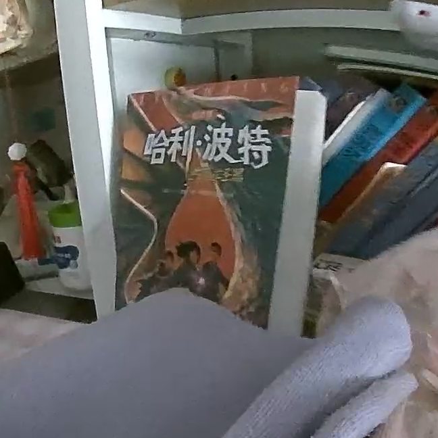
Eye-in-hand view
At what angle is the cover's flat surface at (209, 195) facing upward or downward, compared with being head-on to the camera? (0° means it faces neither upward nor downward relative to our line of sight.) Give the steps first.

Normal (right, down, forward): x=-0.64, y=-0.04, z=-0.77
Result: 5 deg up

